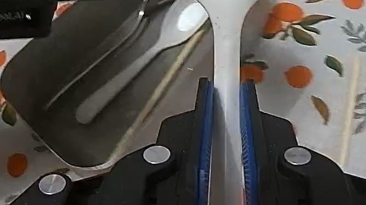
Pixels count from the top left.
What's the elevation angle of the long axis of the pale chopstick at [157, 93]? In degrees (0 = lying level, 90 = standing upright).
1°

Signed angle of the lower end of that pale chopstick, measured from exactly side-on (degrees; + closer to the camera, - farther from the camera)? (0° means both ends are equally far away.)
21

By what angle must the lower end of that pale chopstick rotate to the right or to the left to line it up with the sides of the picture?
turn it to the right by 34°

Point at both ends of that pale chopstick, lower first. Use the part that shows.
[111, 161] and [204, 25]

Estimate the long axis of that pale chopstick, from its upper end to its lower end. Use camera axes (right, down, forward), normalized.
(-0.50, 0.79, -0.35)

